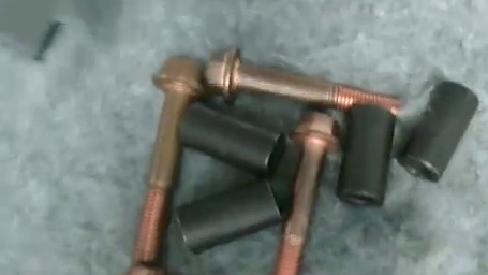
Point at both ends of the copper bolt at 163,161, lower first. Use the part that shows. 144,263 and 183,56
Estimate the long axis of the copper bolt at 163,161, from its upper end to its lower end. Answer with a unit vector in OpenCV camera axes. (-0.19, 0.96, -0.22)
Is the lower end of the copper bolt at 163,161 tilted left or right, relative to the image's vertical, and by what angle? 10 degrees left
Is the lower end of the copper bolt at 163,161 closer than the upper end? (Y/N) Y
